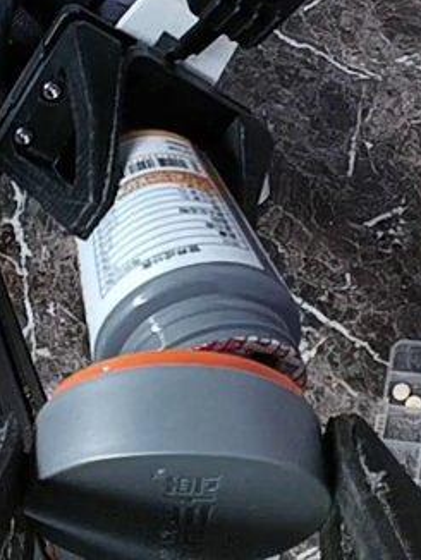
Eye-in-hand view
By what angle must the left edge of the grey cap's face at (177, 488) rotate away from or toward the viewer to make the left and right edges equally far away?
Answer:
turn it away from the viewer by 2°
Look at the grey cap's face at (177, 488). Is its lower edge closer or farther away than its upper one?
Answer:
farther away
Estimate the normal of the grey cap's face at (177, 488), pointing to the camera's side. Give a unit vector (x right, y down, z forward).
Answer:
[0.06, 0.58, -0.81]
